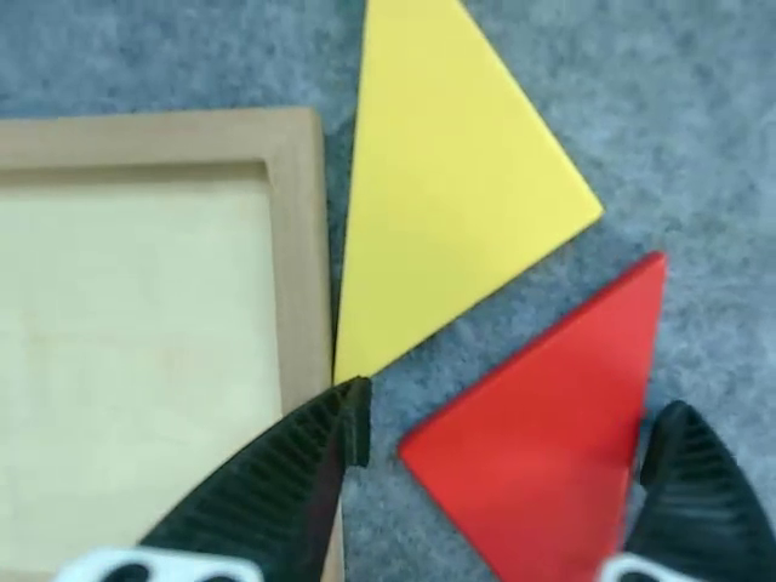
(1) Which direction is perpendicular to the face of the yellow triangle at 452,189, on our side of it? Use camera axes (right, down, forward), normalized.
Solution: (-0.15, 0.17, -0.97)
